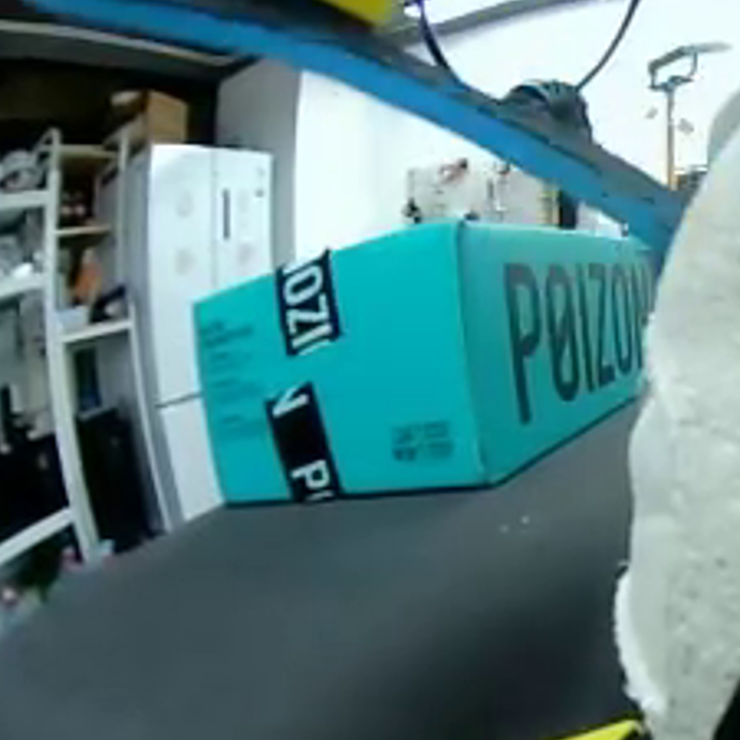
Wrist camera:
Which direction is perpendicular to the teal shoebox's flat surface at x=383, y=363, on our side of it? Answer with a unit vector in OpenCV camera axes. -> (-0.61, 0.15, -0.77)
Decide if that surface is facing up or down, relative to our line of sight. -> Down
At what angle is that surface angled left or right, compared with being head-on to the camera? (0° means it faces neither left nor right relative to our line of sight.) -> Left by 37 degrees
